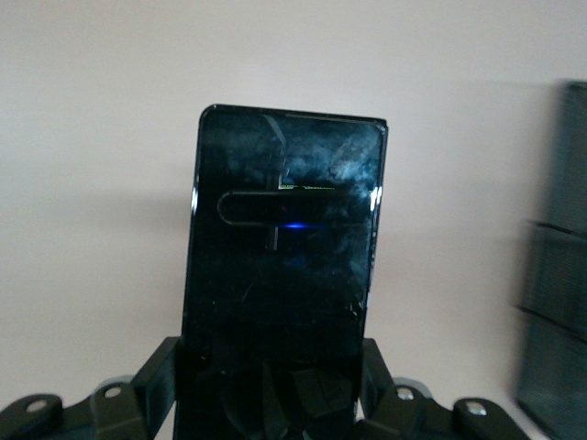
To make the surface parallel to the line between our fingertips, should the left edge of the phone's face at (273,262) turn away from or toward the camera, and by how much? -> 0°
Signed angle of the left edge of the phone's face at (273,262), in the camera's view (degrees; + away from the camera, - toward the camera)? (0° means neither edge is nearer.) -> 3
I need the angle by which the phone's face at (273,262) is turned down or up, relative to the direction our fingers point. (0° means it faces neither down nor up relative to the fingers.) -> 3° up
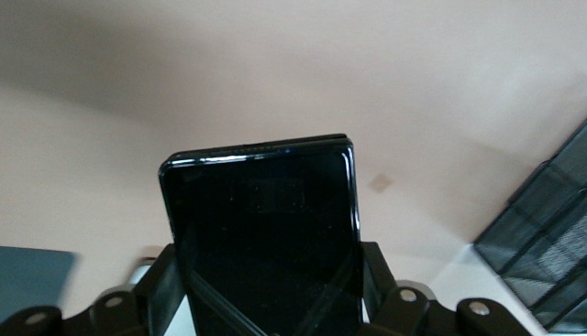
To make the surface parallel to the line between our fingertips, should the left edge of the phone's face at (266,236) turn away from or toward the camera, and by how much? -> turn it 1° away from the camera
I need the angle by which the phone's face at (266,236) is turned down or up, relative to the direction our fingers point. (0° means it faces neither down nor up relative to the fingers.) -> 7° down
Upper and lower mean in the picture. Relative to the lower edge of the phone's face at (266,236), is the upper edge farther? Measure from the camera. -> no
